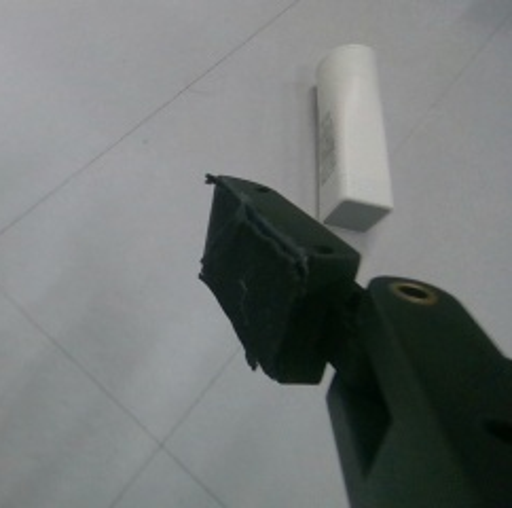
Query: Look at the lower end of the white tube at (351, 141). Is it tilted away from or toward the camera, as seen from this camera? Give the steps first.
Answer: Ends: lower (357, 232); upper (344, 45)
Axis, upper to lower (right, down, forward): [-0.04, 0.86, -0.50]
Result: Toward the camera
